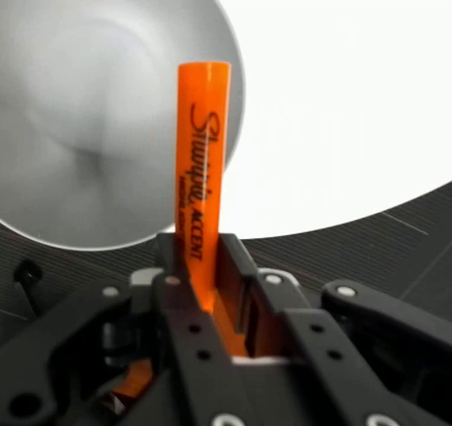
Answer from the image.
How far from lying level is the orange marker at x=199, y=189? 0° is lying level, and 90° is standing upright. 7 degrees
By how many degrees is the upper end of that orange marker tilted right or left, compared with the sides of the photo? 1 degree right
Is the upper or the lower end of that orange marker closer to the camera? The upper end
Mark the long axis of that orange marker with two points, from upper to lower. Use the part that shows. x=201, y=62 and x=198, y=311
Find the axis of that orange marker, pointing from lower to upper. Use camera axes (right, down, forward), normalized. [0.03, -0.95, -0.33]
